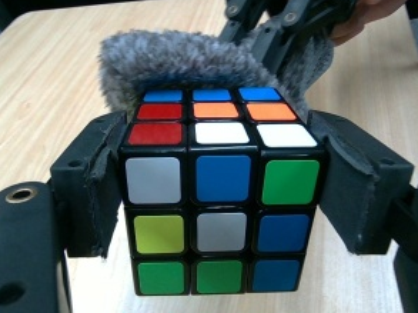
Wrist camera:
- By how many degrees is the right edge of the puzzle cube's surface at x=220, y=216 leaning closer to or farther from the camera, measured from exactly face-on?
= Farther by 6 degrees
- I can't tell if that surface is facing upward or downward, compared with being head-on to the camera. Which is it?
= Down
